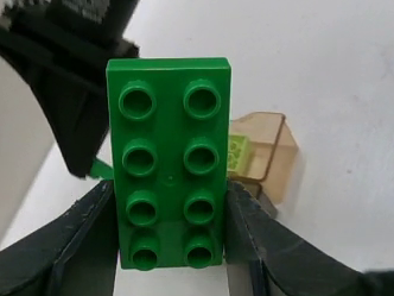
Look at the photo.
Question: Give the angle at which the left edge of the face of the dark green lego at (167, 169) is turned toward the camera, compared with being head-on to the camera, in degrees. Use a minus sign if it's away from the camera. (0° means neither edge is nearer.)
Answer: 2

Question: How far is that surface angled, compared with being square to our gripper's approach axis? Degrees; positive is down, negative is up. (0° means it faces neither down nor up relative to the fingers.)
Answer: -26

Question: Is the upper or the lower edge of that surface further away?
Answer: the lower edge

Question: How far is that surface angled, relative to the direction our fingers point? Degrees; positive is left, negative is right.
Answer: -5

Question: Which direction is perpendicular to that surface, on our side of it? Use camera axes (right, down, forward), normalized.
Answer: [0.09, 0.43, -0.90]

